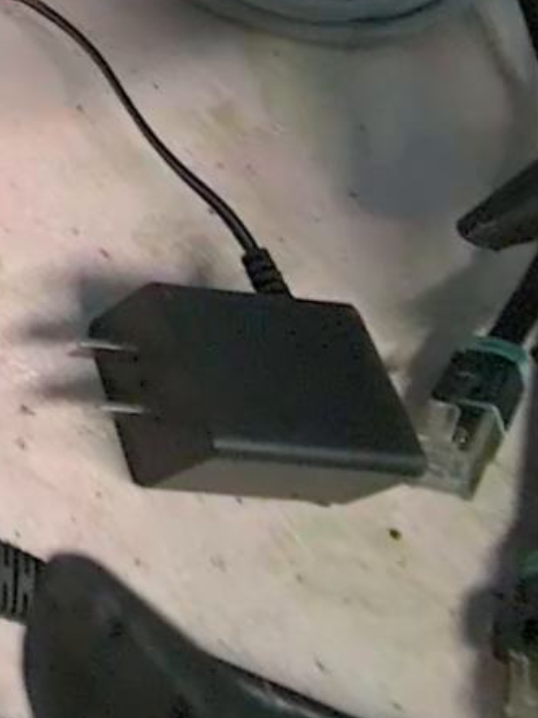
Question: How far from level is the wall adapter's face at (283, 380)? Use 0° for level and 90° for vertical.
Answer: 1°

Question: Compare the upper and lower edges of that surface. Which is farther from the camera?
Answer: Upper

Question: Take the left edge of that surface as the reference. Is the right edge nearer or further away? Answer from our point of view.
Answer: Further away

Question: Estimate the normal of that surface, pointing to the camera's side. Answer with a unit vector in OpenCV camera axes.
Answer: [0.61, -0.42, -0.67]

